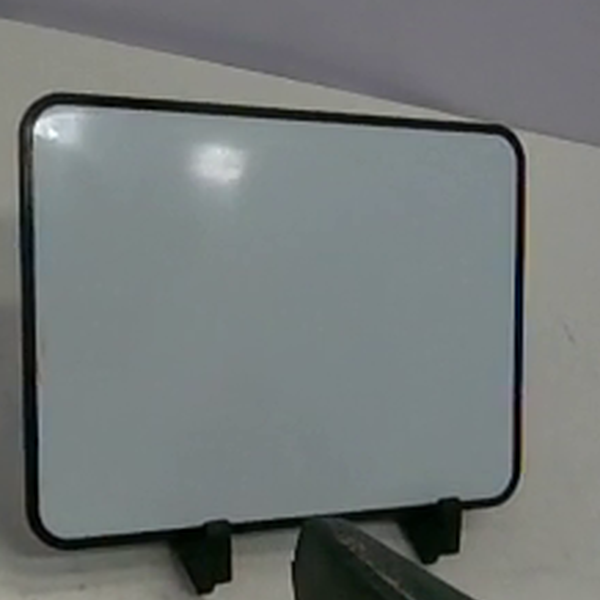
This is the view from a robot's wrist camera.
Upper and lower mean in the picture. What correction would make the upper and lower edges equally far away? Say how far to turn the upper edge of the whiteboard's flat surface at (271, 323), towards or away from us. 0 degrees.
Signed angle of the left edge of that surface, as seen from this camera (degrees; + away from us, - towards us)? -34
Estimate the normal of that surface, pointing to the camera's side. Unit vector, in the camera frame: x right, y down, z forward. [0.57, -0.02, -0.82]
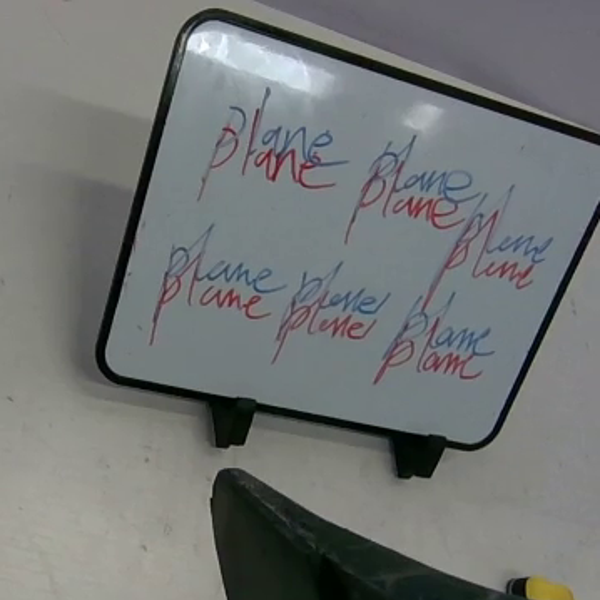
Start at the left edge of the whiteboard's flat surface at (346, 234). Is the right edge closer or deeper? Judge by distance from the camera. Deeper.
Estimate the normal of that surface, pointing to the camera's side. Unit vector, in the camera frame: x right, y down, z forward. [0.47, 0.20, -0.86]
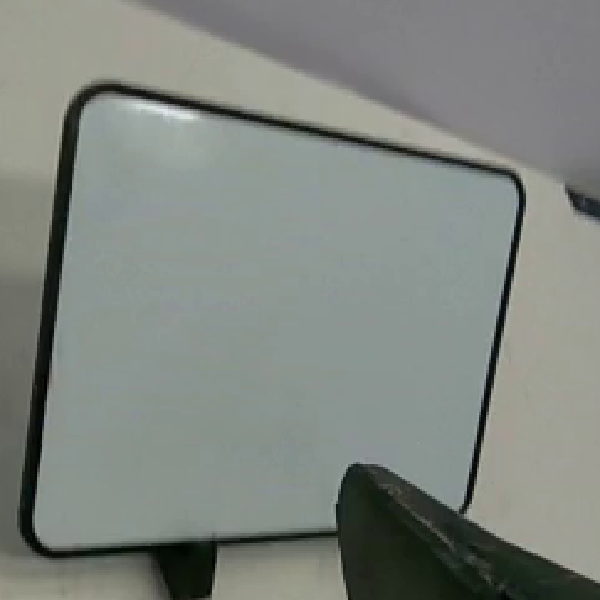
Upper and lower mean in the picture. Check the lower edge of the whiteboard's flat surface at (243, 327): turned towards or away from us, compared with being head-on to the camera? Away.
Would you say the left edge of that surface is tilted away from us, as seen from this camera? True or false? False.
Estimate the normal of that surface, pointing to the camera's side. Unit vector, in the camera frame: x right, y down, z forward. [0.65, 0.14, -0.75]
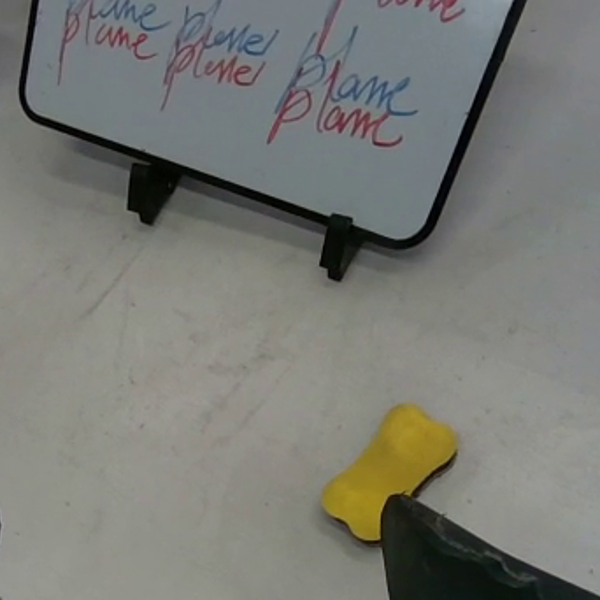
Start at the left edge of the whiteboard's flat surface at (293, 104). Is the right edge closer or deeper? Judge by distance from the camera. Closer.
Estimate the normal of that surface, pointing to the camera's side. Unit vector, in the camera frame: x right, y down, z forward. [-0.46, 0.10, -0.88]
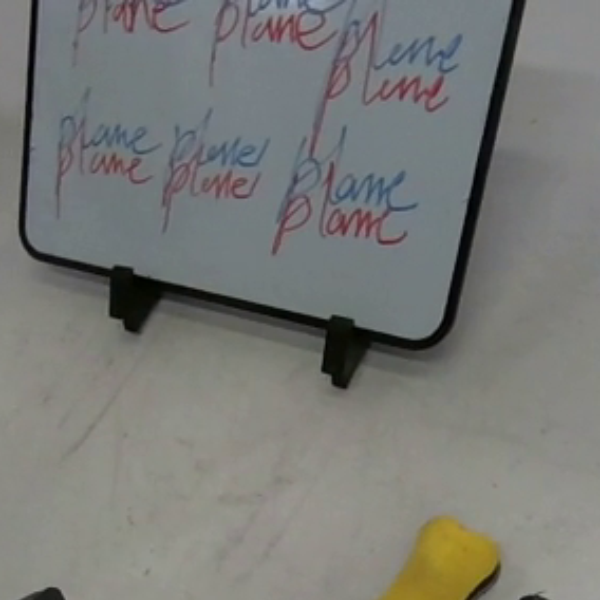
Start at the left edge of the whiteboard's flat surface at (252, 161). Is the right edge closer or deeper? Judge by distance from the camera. Closer.
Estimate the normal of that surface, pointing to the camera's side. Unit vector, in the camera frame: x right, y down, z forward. [-0.47, 0.00, -0.88]
